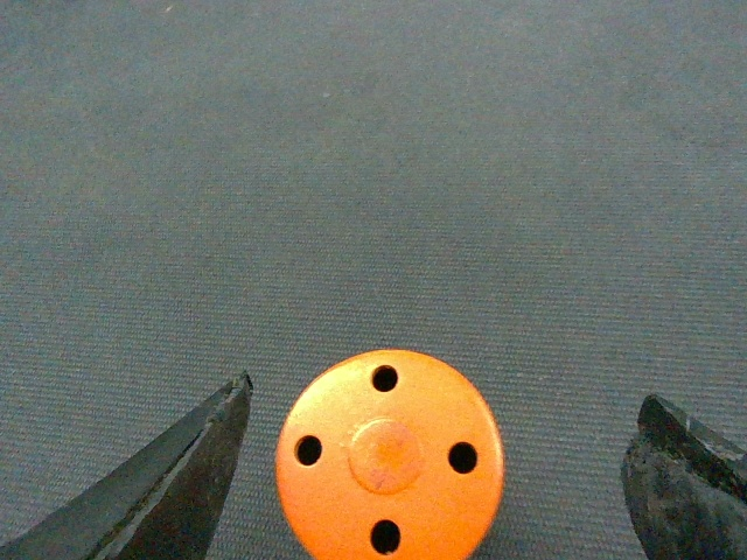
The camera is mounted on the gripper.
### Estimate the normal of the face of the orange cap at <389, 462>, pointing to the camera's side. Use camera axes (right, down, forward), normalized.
[-0.11, -0.47, -0.87]

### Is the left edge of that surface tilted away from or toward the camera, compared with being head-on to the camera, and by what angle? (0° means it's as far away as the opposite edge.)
Away from the camera by 4 degrees

